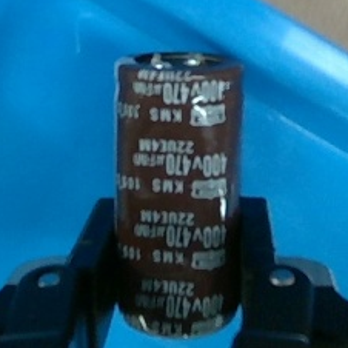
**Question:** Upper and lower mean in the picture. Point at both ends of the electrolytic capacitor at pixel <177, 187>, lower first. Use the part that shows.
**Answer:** <181, 338> and <174, 53>

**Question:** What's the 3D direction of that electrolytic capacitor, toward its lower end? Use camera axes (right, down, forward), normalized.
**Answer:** [0.03, 0.96, 0.29]

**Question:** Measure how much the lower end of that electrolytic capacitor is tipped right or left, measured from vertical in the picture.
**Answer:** 1 degree right.

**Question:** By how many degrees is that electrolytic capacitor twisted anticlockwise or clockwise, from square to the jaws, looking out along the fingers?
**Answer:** 0 degrees.

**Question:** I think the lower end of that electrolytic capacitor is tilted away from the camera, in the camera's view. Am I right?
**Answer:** Yes.

